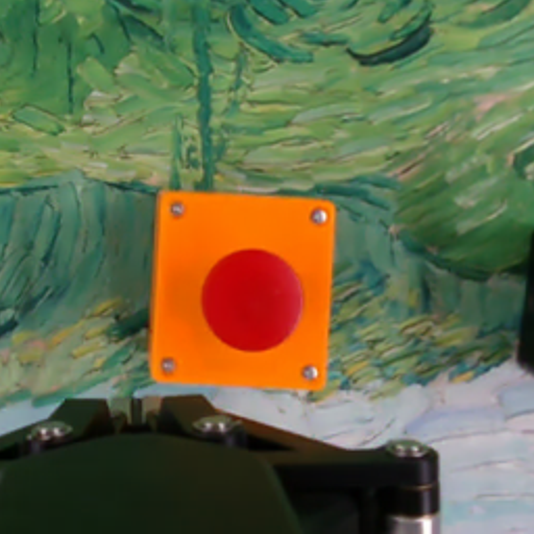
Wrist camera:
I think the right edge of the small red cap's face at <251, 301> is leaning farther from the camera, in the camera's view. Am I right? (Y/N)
Y
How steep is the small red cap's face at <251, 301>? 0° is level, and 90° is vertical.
1 degree
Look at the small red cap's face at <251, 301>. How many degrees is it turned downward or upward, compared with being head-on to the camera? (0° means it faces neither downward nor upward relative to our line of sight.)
8 degrees downward
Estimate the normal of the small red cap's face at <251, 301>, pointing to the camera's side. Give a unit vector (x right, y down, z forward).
x=0.19, y=0.10, z=-0.98
